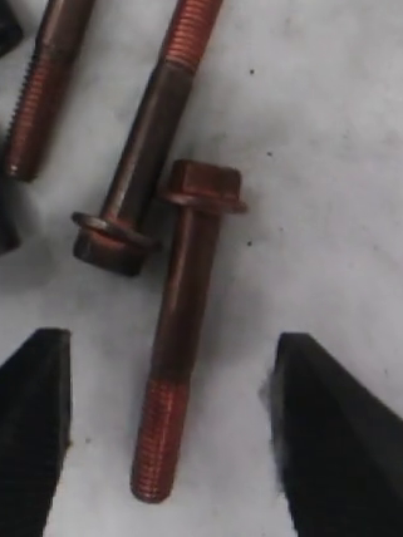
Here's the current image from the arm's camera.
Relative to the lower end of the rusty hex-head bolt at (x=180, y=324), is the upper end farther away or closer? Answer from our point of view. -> closer
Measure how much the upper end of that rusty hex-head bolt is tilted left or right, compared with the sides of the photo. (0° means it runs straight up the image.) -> 10° right
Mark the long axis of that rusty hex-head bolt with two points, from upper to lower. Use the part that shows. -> (x=209, y=164) and (x=148, y=502)
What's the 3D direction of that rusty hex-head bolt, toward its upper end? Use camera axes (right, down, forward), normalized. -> x=0.18, y=-0.97, z=-0.15
